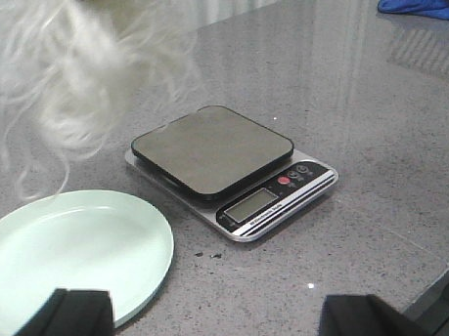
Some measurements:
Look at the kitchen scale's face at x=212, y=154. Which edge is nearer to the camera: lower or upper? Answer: lower
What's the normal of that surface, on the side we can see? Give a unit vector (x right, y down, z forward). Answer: [-0.03, -0.83, -0.56]
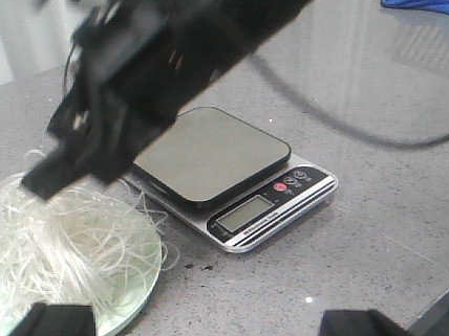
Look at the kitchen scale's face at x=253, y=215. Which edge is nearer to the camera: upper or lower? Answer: lower
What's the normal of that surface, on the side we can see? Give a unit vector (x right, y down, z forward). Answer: [0.06, -0.78, -0.62]
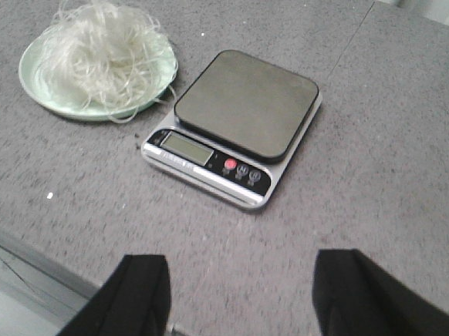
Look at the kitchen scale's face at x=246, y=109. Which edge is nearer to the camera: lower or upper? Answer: lower
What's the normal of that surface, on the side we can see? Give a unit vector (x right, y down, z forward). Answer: [0.08, -0.57, -0.82]
